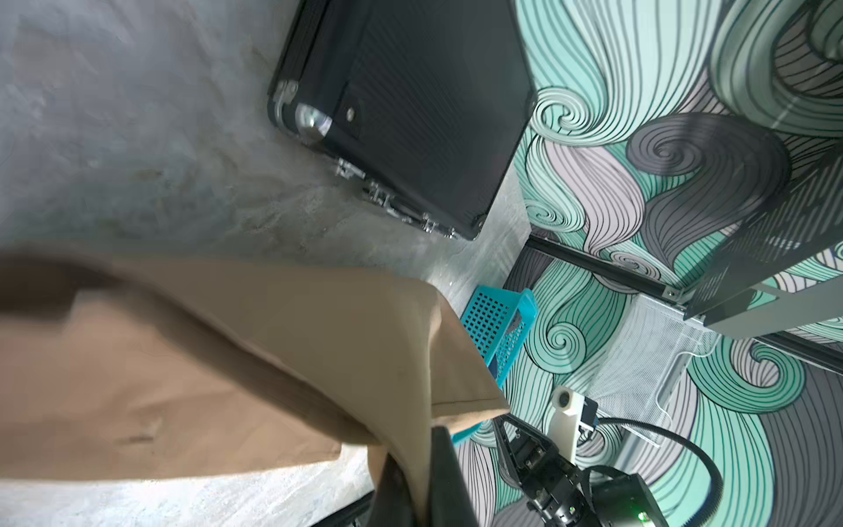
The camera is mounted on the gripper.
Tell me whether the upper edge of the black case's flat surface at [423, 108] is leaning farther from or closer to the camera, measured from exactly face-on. closer
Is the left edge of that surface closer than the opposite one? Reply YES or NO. YES
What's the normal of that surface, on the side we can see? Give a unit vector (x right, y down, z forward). x=0.78, y=0.36, z=-0.52
